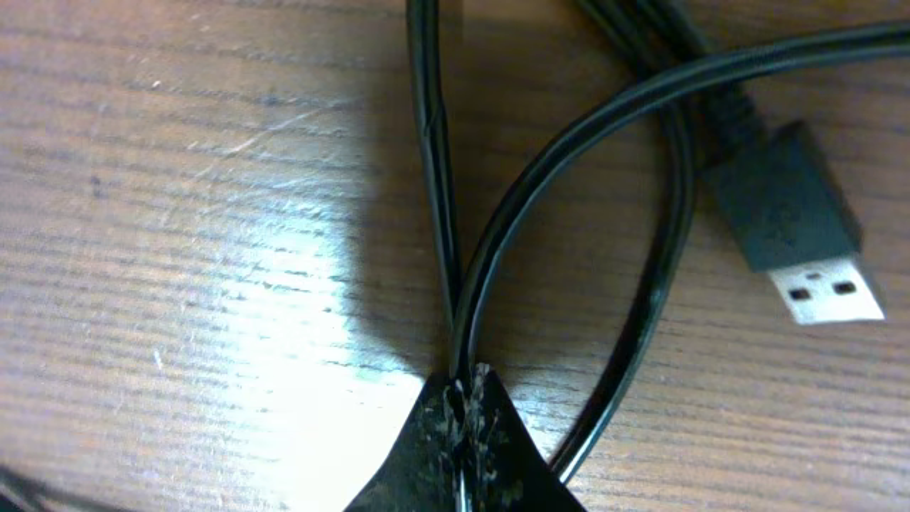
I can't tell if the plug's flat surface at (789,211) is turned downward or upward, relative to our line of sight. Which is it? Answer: Down.
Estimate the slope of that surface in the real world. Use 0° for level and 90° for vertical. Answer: 31°.
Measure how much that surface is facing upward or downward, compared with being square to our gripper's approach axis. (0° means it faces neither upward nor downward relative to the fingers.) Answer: 1° down.
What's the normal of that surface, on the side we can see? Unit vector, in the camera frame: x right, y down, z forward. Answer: (-0.55, 0.36, -0.75)
